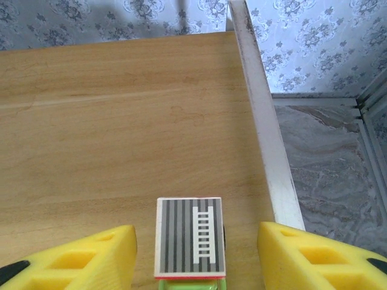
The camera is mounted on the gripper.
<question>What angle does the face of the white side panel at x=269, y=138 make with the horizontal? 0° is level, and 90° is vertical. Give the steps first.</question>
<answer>Normal (right, down, forward): (-0.05, -0.40, -0.91)
Up: (-0.04, -0.41, -0.91)
Result: 1 degree.</answer>
